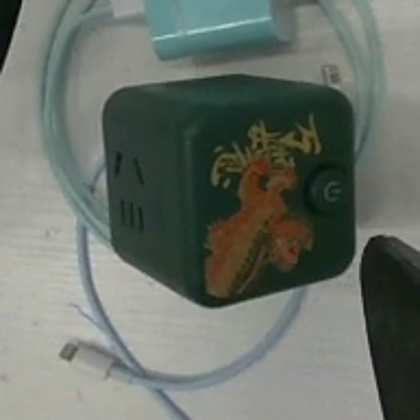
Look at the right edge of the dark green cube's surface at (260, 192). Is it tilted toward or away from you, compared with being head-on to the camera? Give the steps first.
Normal (right, down, forward): (0.36, 0.17, -0.92)
Result: Away
